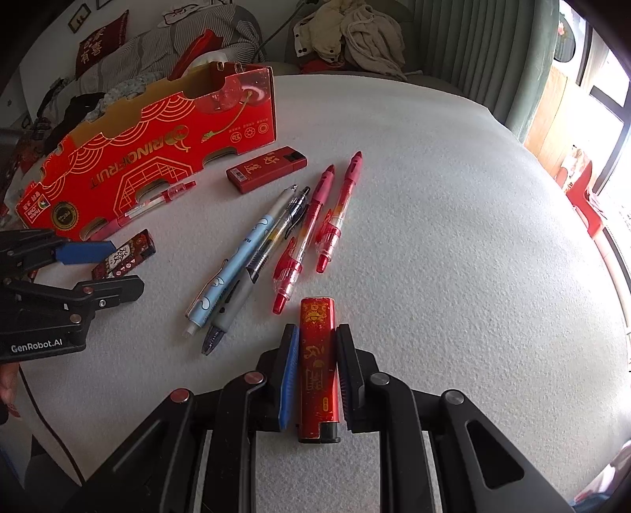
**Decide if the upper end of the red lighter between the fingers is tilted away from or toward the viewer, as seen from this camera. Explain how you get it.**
Ends: upper [316, 297]; lower [320, 443]
Axis, lower to upper (right, down, forward): [-0.02, -0.82, 0.56]
Result: away

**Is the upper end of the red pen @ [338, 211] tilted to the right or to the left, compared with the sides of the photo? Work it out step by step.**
Ends: upper [361, 151]; lower [316, 271]
Result: right

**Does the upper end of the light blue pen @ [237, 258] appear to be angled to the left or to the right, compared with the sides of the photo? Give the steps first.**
Ends: upper [298, 186]; lower [183, 335]
Result: right

